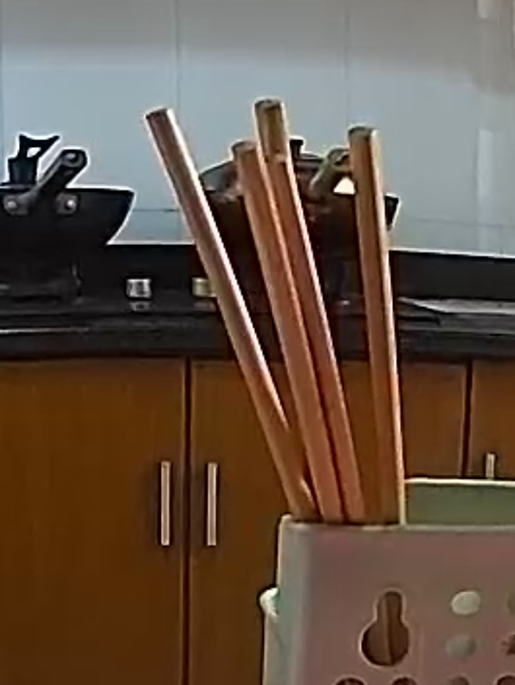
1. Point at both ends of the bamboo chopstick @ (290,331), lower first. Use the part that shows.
(332,523) and (245,140)
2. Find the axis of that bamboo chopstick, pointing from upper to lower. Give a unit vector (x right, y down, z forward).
[0.20, 0.88, 0.43]
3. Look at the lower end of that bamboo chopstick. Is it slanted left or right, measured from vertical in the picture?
Right
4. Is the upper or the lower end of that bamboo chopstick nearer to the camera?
Upper
